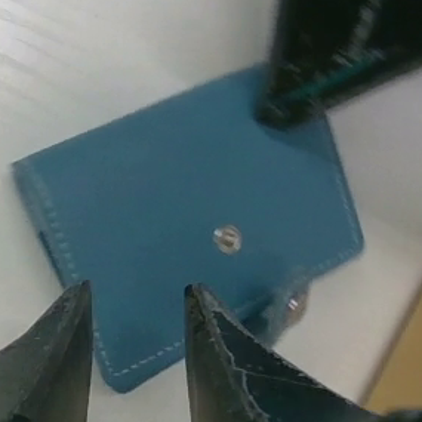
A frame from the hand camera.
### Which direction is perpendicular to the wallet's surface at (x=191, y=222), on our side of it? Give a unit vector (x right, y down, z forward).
x=0.45, y=-0.05, z=-0.89

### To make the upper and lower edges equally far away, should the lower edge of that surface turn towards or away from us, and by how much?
Turn it away from us by 2°.

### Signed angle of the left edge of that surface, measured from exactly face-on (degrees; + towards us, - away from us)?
25

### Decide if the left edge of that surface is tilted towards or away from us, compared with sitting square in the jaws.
Towards.

